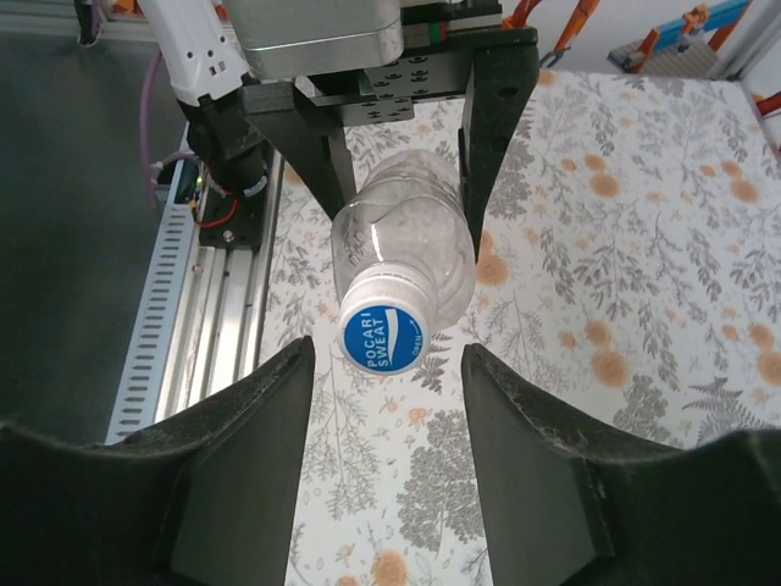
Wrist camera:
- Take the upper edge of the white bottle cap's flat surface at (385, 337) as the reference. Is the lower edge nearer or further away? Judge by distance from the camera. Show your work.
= Normal (right, down, forward): [-0.06, 0.40, -0.92]
Result: Further away.
